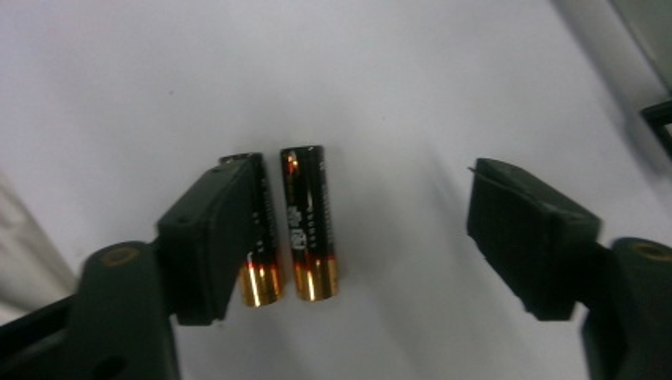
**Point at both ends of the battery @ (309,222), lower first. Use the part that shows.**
(319,300) and (300,147)

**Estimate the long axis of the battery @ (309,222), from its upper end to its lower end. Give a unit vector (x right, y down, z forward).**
(0.12, 0.99, 0.10)

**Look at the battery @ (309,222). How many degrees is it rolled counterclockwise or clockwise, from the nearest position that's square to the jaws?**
7° counterclockwise

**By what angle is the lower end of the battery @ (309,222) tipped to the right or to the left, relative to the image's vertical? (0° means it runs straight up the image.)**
7° to the right

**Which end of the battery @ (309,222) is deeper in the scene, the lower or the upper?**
the lower end

